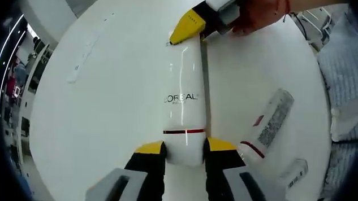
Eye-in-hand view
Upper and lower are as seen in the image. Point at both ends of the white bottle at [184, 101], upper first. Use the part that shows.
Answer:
[182, 37] and [186, 166]
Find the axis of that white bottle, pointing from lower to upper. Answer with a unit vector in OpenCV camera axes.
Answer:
[-0.02, -0.98, 0.22]
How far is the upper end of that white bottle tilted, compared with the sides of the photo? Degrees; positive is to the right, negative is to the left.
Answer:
-2
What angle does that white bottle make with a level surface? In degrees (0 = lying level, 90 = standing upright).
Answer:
7 deg
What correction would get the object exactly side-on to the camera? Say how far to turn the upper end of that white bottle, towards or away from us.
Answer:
turn it 16 deg towards us
